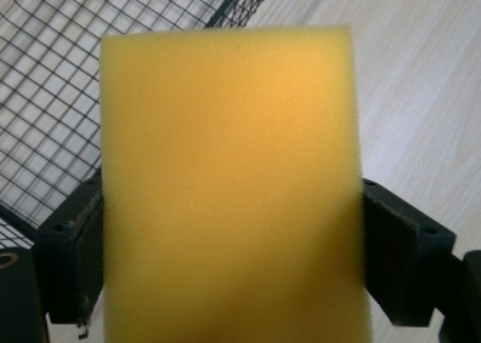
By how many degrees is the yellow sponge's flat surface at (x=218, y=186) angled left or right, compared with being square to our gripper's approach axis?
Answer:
Left by 1 degree
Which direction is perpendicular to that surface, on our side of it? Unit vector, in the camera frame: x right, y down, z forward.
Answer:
[0.11, -0.02, -0.99]
